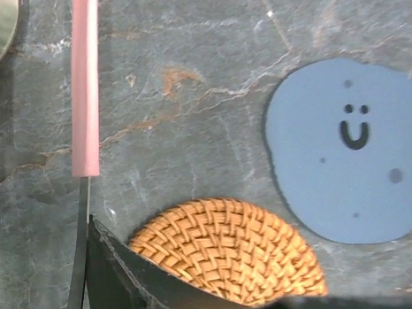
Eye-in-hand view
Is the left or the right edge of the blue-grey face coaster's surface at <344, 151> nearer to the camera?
the left edge
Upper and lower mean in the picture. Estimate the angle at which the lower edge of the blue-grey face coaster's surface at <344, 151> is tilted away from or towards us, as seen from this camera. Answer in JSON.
{"direction": "towards", "degrees": 7}
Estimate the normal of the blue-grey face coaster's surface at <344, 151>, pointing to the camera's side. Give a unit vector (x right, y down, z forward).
(0.48, -0.09, -0.87)
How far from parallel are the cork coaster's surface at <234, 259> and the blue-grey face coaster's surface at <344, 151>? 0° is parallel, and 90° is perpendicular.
1 degree
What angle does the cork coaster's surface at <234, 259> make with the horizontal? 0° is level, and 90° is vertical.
0 degrees
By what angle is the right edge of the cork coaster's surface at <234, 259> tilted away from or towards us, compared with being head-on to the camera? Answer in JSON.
{"direction": "away", "degrees": 31}
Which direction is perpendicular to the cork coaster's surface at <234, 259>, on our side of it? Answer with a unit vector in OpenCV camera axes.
(0.47, -0.10, -0.88)
